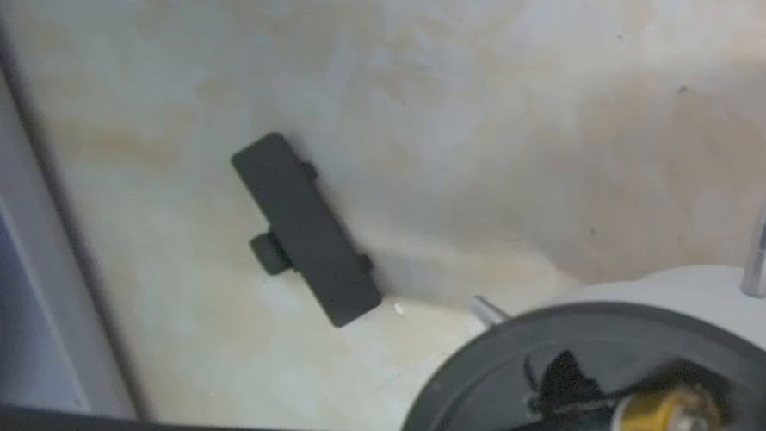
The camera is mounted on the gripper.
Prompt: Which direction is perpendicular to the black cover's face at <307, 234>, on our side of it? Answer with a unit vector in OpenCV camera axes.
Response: (-0.64, 0.14, -0.76)

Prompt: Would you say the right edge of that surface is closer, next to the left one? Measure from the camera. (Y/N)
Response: Y

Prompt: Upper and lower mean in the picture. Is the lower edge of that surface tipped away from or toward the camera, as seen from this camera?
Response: Away

